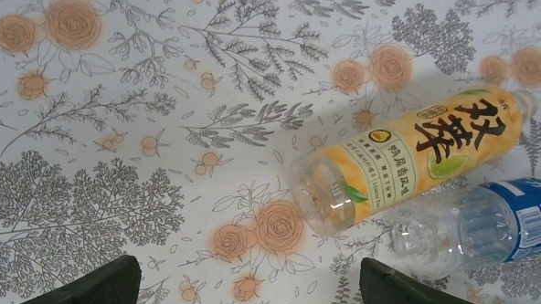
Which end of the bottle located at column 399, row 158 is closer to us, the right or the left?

The left end.

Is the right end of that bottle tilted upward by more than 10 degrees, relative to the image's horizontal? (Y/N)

Y

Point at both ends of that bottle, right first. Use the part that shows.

column 534, row 96 and column 297, row 206

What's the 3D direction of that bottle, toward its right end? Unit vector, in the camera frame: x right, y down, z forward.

(0.88, -0.37, 0.30)

